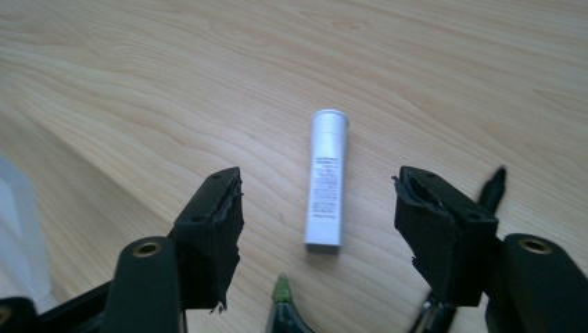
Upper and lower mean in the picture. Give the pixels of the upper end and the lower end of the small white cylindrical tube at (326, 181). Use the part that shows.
(331, 110) and (321, 252)

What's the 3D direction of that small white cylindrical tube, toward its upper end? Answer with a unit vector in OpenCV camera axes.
[0.12, -0.86, 0.50]

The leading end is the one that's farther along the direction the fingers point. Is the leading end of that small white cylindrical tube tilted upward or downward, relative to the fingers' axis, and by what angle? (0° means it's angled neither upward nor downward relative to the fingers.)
42 degrees up

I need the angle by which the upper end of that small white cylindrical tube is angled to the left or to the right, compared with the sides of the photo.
4 degrees right

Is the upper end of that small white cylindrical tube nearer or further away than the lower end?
further away

